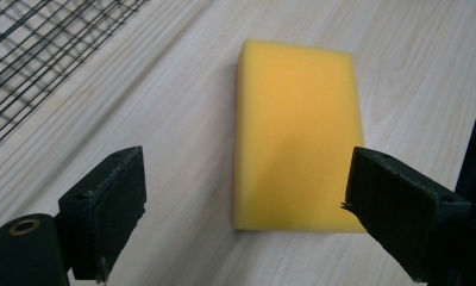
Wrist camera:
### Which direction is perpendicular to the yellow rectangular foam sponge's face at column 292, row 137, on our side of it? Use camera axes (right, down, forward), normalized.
[0.19, -0.26, -0.95]

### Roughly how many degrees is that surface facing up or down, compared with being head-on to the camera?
Up by 18°.

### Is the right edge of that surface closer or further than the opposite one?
Further.

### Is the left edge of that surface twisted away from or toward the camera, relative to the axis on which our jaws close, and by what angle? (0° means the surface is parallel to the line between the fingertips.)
Toward the camera by 8°.

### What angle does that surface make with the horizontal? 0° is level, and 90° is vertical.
1°.

